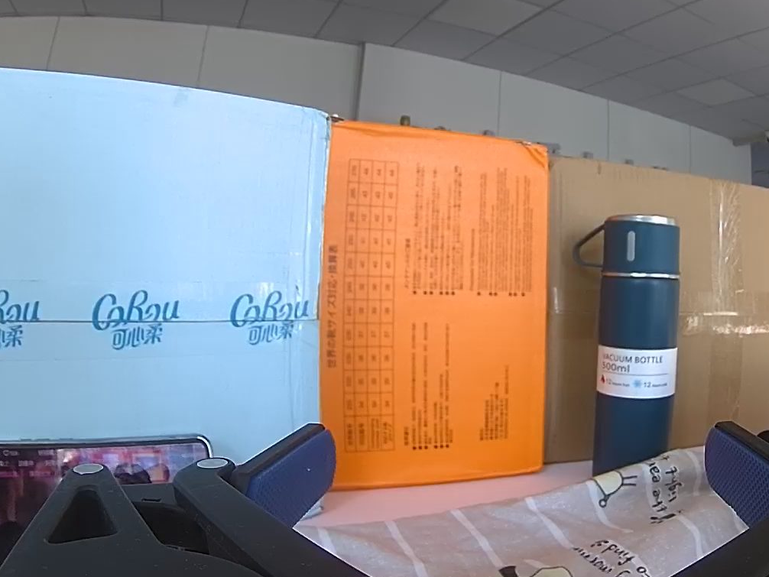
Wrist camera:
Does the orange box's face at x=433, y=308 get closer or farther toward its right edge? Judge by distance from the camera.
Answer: Farther
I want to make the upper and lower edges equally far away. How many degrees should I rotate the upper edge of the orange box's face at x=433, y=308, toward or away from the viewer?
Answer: Turn it 2 degrees away from the viewer
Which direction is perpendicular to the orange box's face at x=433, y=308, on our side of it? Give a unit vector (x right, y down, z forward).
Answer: (0.18, 0.00, -0.98)
